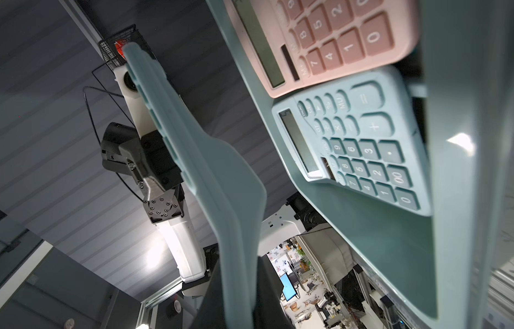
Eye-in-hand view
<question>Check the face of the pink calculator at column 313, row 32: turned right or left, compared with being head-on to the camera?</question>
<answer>left</answer>
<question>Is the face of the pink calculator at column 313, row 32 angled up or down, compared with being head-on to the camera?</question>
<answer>down</answer>
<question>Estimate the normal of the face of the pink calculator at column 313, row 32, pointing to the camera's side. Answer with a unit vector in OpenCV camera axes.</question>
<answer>x=-0.79, y=0.59, z=-0.18</answer>
